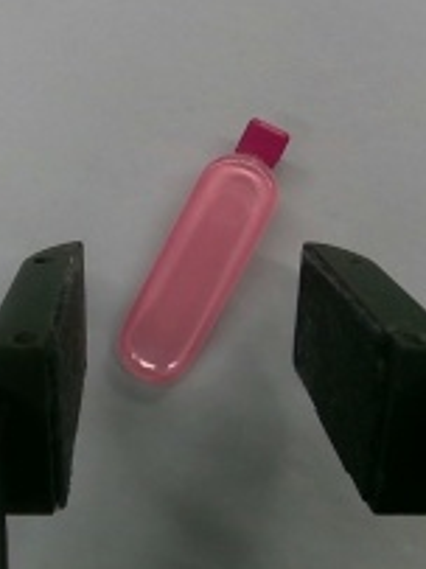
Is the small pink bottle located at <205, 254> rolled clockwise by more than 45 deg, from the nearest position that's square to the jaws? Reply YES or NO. NO
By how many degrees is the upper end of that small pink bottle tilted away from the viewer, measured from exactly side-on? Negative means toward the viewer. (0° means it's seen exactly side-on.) -4
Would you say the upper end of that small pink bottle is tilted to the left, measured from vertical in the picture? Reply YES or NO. NO
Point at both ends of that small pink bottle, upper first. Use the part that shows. <273, 125> and <139, 379>
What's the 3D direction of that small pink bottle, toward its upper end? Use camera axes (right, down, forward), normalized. [0.47, -0.88, -0.10]
